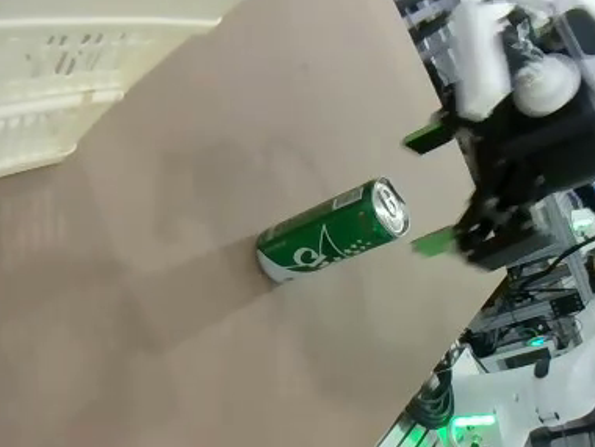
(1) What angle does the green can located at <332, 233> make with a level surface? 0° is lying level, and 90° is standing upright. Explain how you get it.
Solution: Ends: right <405, 204>; left <259, 263>
Axis, left to right (right, down, forward): (0.76, -0.34, -0.55)
Up: (0.74, -0.34, -0.58)
Result: 87 deg
